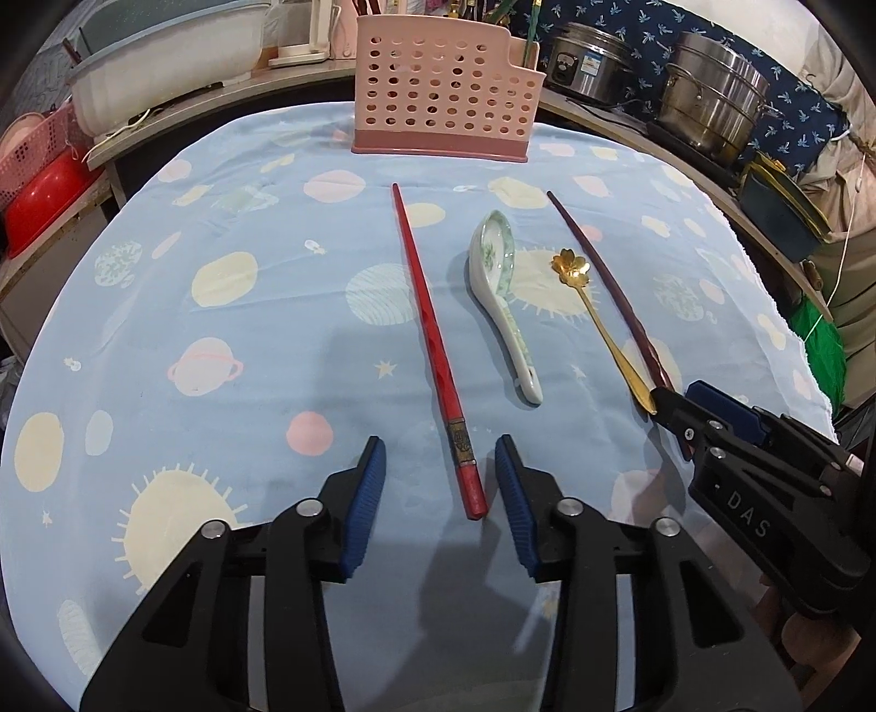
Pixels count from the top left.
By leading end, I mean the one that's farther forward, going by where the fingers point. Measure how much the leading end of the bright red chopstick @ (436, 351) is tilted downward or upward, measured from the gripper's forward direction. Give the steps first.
Ends: upper (393, 183); lower (479, 519)
Axis, lower to upper (right, down, forward): x=-0.21, y=-0.81, z=0.55
Fingers: x=-0.01, y=-0.27, z=0.96
Result: 40° up.
